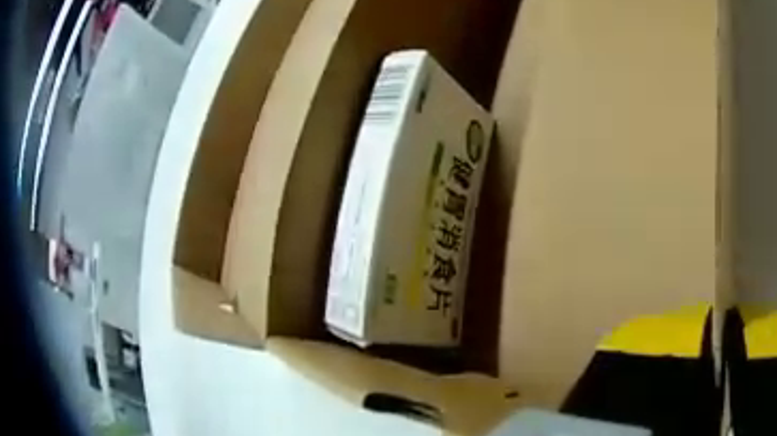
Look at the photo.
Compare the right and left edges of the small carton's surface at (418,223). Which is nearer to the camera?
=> Left.
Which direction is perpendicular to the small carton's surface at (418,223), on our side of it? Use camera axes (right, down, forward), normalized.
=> x=0.67, y=0.06, z=-0.74
